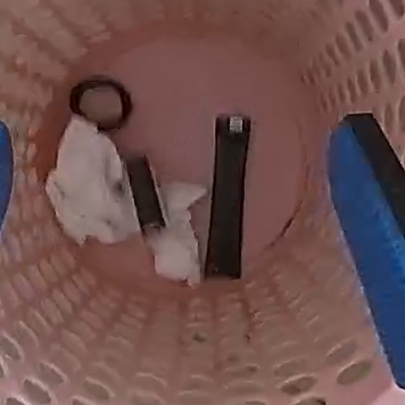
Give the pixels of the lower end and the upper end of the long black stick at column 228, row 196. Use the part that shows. column 221, row 279 and column 234, row 114
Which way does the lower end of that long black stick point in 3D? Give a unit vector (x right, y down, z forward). (-0.07, 0.99, 0.10)
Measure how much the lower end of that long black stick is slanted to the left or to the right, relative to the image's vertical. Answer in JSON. {"direction": "left", "degrees": 4}
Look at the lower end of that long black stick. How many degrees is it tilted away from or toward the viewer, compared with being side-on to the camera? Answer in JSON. {"direction": "away", "degrees": 5}
